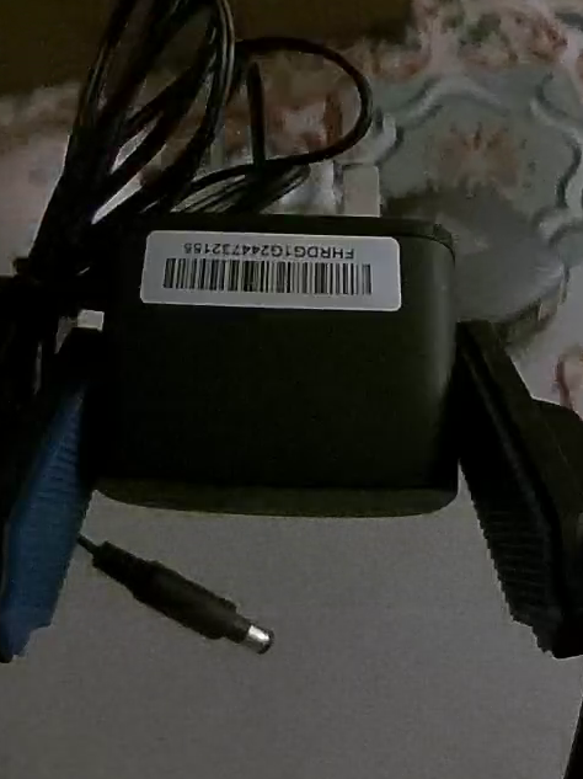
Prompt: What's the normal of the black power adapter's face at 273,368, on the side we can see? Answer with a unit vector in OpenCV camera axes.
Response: x=-0.03, y=-0.14, z=-0.99

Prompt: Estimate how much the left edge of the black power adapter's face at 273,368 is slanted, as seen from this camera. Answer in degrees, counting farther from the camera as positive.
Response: 3

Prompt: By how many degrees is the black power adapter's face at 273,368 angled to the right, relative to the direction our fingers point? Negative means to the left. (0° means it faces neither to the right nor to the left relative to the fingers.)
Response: -4

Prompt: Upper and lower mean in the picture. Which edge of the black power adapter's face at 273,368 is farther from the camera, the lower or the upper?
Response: upper

